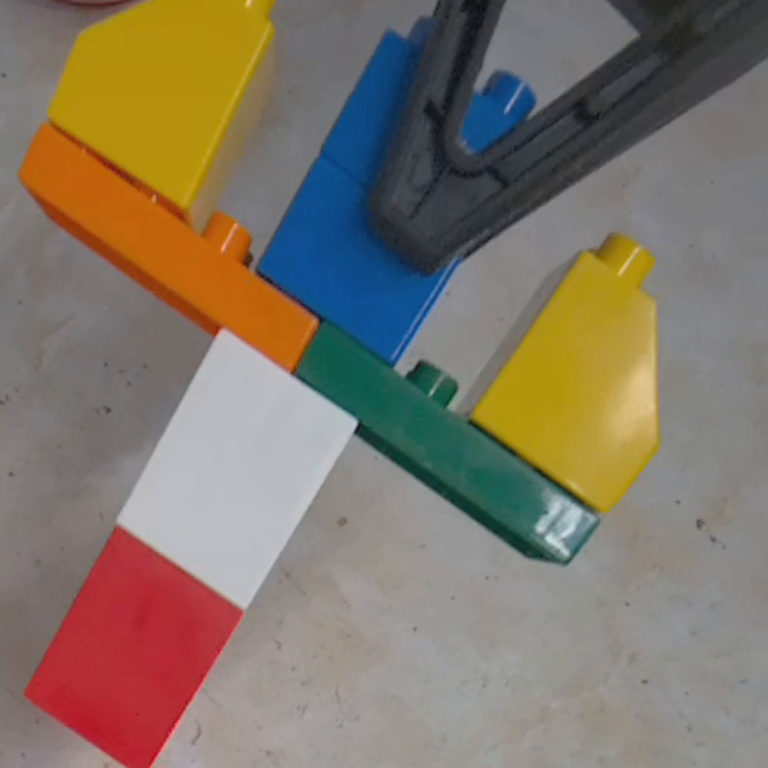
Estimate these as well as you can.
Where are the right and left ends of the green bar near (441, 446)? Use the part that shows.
(577, 551) and (308, 344)
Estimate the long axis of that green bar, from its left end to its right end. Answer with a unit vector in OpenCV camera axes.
[0.81, 0.59, -0.04]
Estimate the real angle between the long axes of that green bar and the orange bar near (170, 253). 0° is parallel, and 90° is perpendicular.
8°
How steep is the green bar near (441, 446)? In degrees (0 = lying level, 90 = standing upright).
8°
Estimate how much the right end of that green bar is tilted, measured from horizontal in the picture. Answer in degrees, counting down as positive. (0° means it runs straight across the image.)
38
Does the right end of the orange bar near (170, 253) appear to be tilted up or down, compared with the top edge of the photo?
down
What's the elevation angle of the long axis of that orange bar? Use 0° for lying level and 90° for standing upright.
12°
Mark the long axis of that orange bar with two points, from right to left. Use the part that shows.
(307, 348) and (27, 154)
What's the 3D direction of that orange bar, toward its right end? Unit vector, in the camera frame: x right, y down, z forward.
[0.83, 0.56, 0.09]
